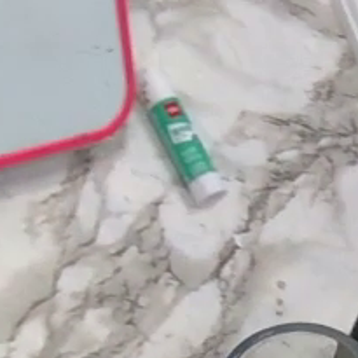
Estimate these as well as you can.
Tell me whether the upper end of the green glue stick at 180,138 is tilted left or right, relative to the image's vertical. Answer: Left
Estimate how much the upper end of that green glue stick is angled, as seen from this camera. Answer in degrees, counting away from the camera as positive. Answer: 18
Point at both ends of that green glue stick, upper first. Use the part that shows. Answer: 147,70 and 212,202
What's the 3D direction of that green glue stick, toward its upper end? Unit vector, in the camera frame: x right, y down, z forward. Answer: x=-0.42, y=-0.87, z=0.27
